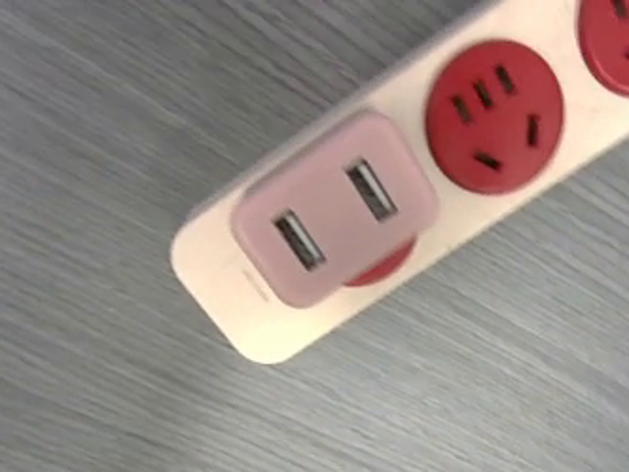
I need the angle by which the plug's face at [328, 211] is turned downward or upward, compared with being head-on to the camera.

8 degrees downward

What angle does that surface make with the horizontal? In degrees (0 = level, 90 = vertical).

2 degrees

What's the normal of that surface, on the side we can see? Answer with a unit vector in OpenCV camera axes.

(0.01, 0.16, -0.99)

